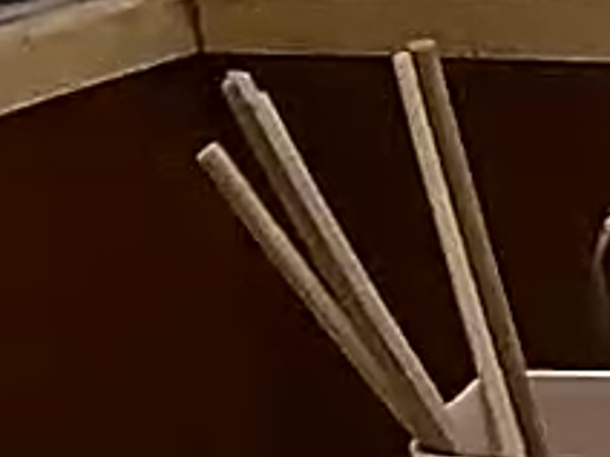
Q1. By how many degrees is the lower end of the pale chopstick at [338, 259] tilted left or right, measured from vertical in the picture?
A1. right by 30 degrees

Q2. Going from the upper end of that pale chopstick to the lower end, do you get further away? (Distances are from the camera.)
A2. yes

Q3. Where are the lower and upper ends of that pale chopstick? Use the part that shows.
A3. [449, 447] and [234, 68]

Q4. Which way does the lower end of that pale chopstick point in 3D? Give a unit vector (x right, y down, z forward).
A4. x=0.49, y=0.84, z=0.25

